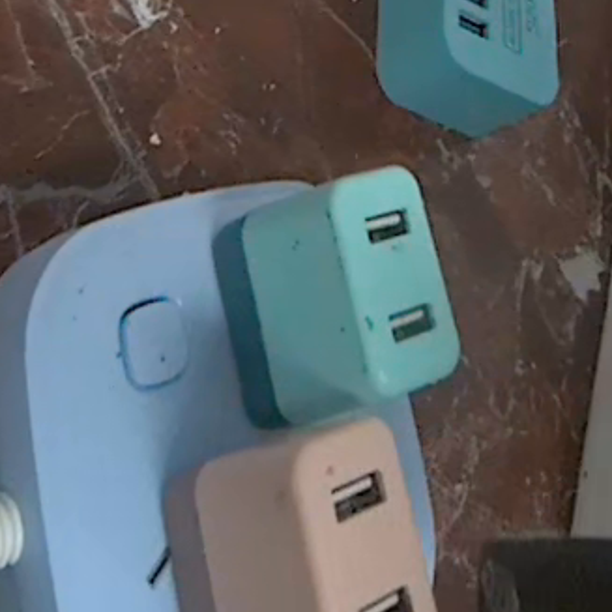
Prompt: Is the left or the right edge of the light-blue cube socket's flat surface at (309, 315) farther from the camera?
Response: the left edge

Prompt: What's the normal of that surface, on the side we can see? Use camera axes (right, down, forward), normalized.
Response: [-0.72, 0.24, -0.65]

